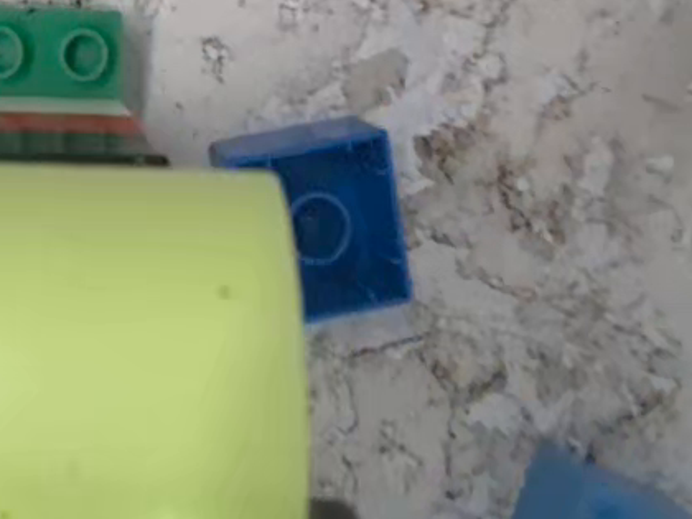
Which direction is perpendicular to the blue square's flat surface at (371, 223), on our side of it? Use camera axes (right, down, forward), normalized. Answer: [0.20, 0.27, -0.94]
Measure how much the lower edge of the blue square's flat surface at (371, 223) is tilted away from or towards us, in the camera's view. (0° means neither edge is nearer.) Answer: Away from us by 14 degrees
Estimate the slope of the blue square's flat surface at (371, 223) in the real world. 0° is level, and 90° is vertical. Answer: 7 degrees
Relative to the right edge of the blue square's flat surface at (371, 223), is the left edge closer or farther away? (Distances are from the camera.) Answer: Closer
